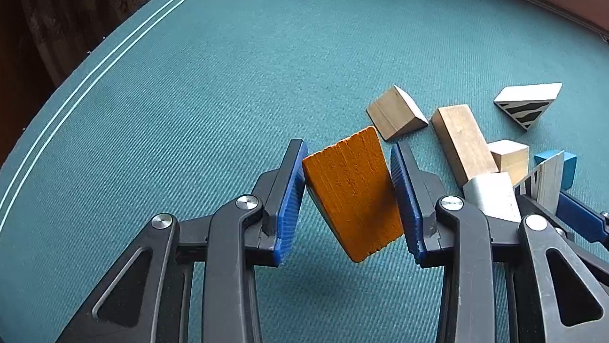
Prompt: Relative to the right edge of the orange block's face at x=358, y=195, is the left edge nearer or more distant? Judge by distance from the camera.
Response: nearer

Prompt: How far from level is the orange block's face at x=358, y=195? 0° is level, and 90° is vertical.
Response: 49 deg

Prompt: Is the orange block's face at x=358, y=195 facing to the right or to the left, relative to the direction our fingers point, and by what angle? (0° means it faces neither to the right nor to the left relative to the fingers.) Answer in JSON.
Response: {"direction": "right", "degrees": 18}

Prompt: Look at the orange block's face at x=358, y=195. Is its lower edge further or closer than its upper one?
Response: further

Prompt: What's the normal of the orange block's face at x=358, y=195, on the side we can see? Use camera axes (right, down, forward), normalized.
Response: [0.18, 0.38, -0.91]

